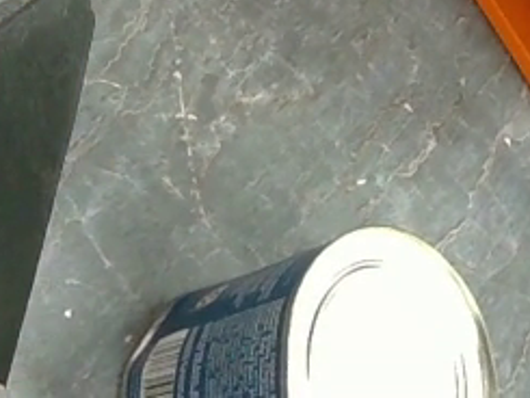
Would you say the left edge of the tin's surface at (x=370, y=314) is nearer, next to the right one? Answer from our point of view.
yes

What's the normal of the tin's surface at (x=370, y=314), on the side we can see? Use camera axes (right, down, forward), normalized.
(0.55, -0.18, -0.82)

